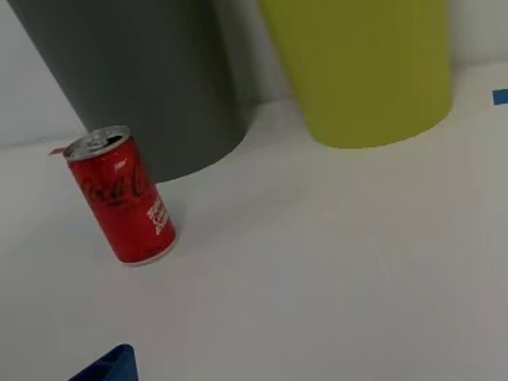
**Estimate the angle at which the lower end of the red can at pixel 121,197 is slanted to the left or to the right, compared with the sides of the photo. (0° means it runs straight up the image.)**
25° to the right

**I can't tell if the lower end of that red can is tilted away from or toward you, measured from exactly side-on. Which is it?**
Away from me

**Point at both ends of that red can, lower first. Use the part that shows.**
151,259 and 91,132

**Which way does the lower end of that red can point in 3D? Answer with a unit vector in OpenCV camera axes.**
[0.29, 0.85, 0.43]

